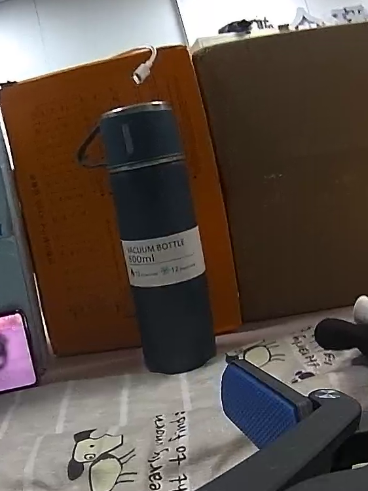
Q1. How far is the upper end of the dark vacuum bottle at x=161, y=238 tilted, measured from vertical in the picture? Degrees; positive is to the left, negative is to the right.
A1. 9

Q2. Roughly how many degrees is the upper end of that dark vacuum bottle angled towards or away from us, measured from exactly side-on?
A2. 8° towards

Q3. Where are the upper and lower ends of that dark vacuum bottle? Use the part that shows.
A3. x=137, y=104 and x=179, y=372

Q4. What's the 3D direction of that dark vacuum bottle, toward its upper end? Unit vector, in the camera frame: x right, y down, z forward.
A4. [-0.15, -0.98, -0.15]

